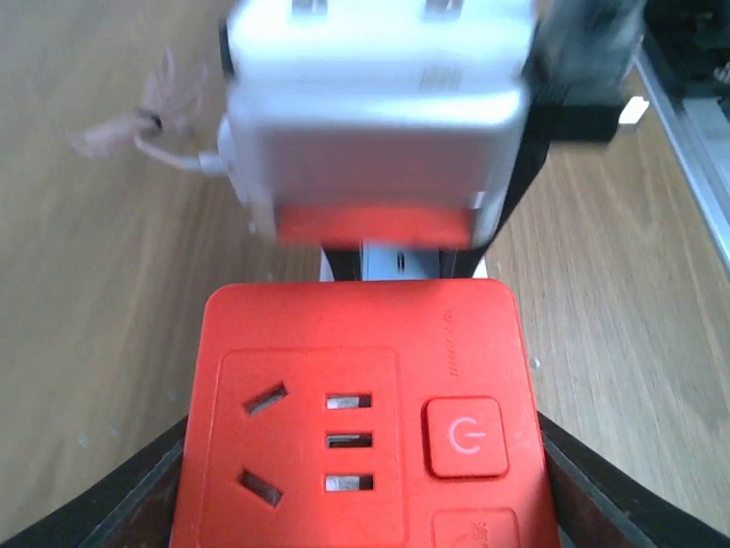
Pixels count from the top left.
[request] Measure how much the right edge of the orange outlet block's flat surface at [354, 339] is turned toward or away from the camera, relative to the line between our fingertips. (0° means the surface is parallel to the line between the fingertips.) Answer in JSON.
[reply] {"direction": "away", "degrees": 2}
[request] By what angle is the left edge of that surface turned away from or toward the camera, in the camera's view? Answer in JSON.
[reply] {"direction": "none", "degrees": 0}
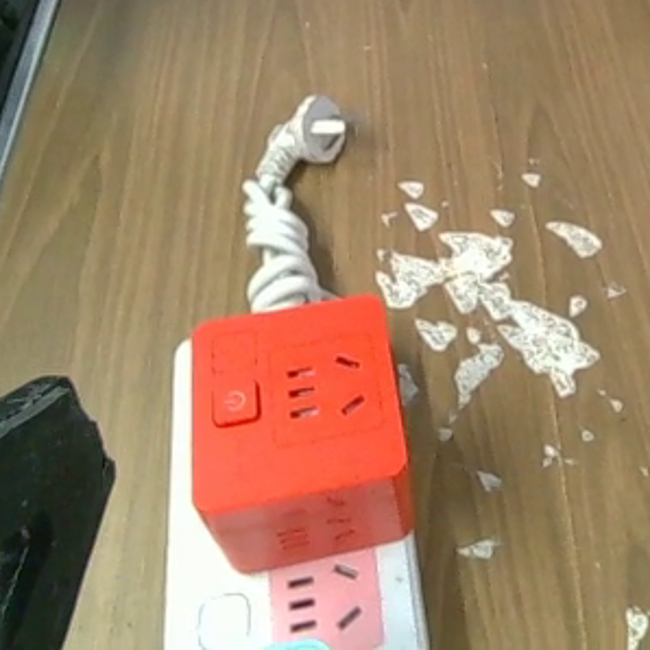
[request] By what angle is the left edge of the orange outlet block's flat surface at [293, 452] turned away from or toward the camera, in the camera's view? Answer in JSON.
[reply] {"direction": "away", "degrees": 8}
